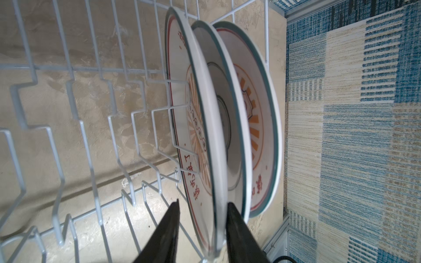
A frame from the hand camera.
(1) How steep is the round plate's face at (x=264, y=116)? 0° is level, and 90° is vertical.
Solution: 74 deg.
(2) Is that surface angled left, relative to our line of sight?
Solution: Yes.
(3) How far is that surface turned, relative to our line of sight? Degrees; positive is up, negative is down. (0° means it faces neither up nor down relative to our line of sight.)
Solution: -4
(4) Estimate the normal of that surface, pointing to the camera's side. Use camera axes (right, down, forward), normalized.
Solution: [-0.90, 0.10, -0.43]
